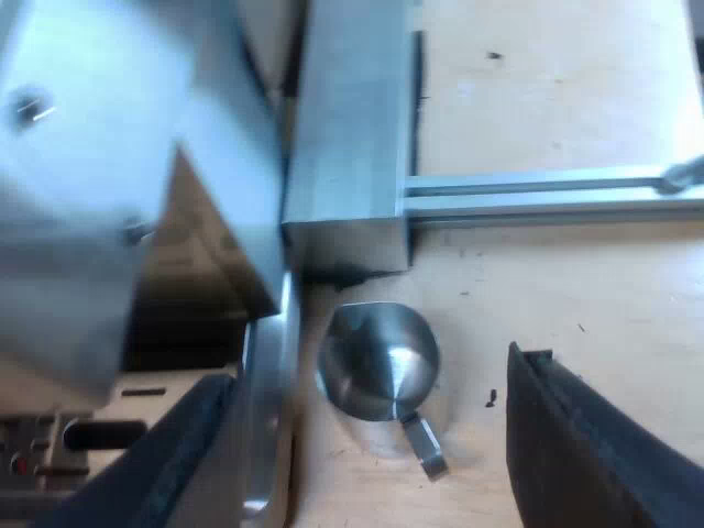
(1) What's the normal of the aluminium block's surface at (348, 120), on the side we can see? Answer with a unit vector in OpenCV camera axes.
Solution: x=-0.15, y=-0.48, z=-0.87
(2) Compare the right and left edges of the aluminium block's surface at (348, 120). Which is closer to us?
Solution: the right edge
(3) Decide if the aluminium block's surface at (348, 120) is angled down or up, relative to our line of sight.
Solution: up
